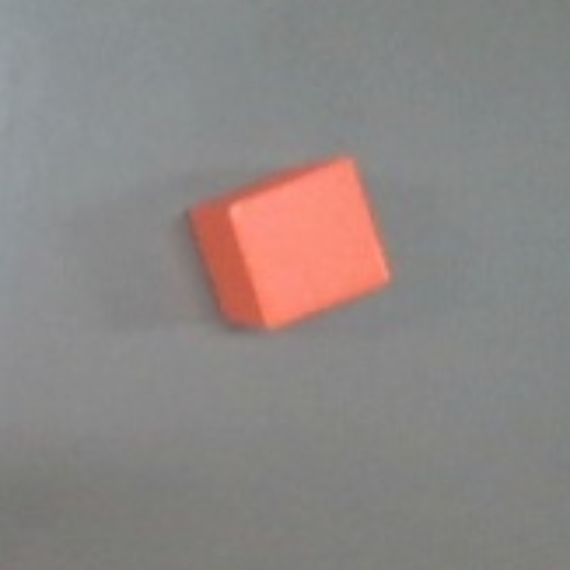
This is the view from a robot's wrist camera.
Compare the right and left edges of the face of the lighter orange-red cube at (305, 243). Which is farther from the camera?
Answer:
the right edge
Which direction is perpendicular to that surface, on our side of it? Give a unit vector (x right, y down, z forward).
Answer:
[0.35, 0.00, -0.94]
